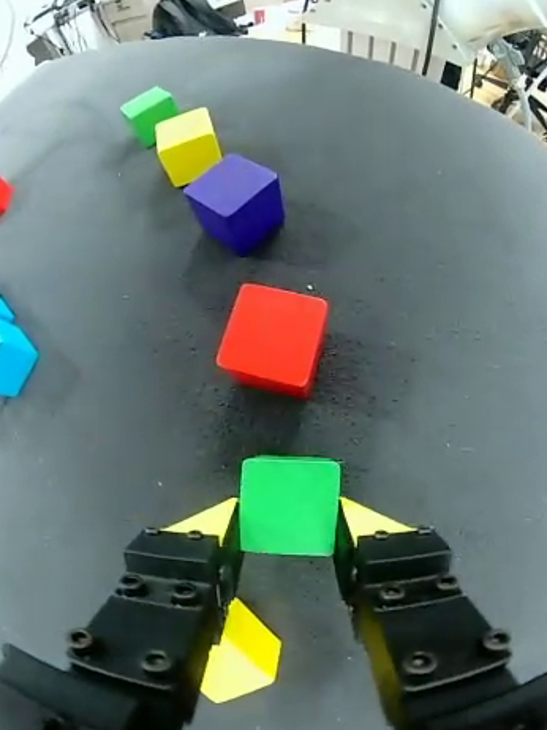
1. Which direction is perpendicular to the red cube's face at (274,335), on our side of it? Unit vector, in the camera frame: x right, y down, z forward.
(-0.11, -0.22, -0.97)
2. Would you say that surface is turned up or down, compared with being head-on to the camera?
Up
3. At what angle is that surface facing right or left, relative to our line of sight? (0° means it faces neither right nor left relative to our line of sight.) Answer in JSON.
{"direction": "left", "degrees": 7}
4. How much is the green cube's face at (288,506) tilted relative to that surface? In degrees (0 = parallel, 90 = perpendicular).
2°
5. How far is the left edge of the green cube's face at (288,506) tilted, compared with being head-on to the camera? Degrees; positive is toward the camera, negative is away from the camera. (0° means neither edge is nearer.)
-2
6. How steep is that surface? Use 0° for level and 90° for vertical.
3°
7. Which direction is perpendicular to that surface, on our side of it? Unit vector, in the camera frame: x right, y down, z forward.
(-0.07, -0.21, -0.97)
